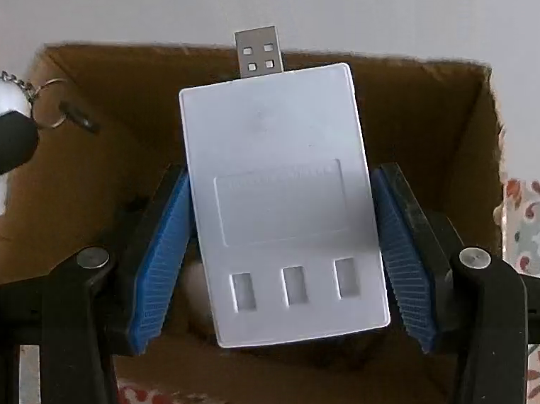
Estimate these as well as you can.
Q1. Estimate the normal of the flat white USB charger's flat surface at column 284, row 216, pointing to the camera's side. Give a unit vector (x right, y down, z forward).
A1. [-0.09, 0.07, -0.99]

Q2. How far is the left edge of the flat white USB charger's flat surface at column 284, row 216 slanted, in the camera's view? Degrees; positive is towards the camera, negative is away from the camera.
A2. -3

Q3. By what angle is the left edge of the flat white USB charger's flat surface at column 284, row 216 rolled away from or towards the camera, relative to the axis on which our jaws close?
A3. Away from the camera by 4°.

